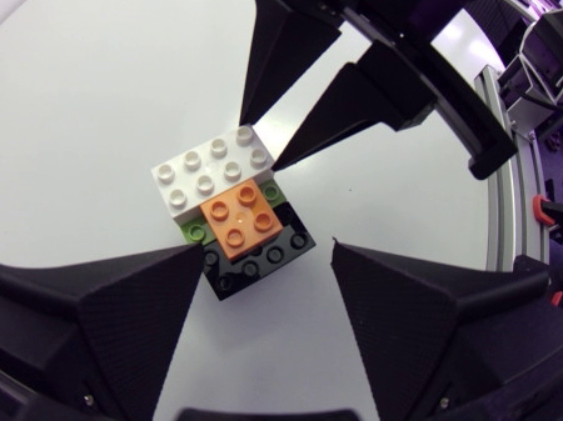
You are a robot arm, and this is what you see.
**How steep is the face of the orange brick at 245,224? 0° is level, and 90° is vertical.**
3 degrees

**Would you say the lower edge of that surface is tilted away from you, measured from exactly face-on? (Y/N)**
N

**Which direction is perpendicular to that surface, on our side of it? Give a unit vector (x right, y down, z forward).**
(0.18, -0.27, -0.94)

